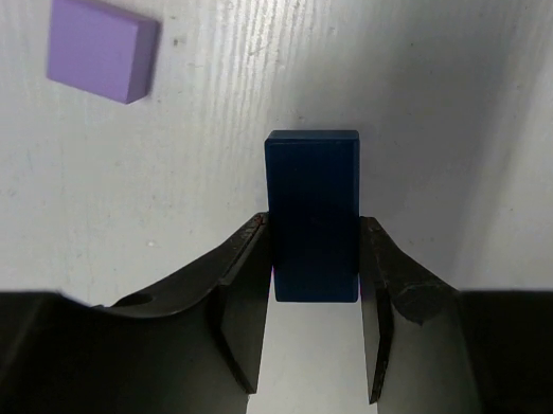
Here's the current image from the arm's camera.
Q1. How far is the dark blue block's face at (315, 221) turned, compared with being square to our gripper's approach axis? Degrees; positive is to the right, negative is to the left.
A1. -1

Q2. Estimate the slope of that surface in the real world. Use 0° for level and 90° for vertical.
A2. 3°

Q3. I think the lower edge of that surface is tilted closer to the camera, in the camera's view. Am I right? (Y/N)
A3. N

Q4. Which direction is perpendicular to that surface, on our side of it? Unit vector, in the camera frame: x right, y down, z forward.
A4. [-0.15, 0.39, -0.91]

